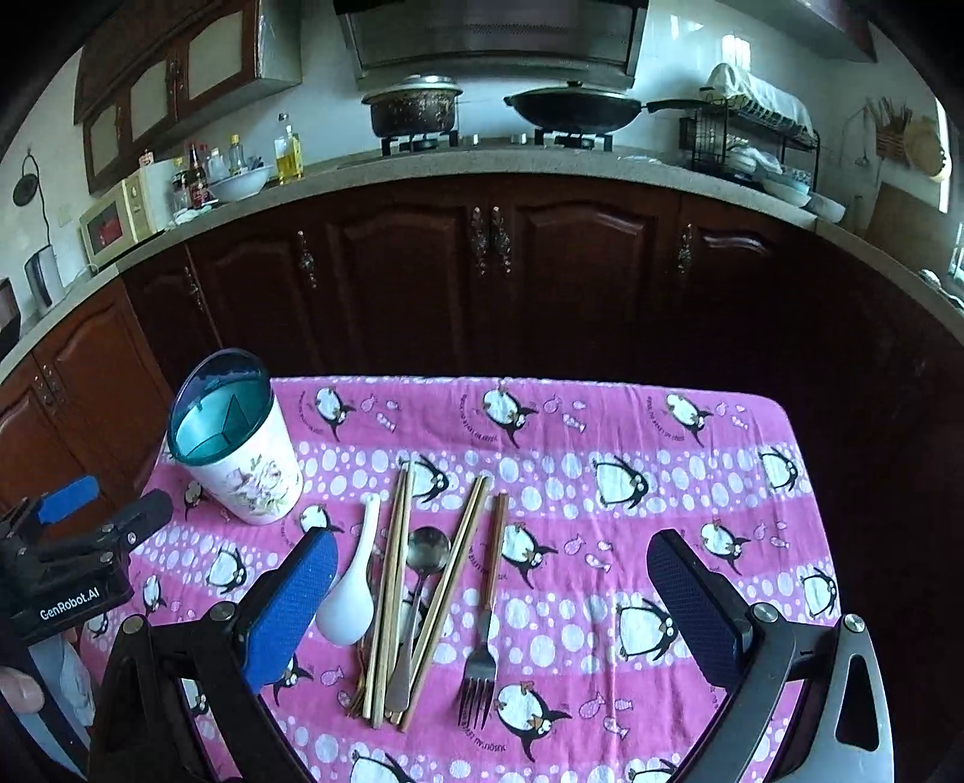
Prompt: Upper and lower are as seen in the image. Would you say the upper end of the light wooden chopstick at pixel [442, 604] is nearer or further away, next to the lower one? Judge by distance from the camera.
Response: further away

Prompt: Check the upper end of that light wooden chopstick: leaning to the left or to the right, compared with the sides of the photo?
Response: to the right

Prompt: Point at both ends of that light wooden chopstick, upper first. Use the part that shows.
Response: [483, 474] and [400, 730]

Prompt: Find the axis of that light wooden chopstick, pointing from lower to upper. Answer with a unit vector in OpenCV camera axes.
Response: x=0.25, y=-0.62, z=0.75

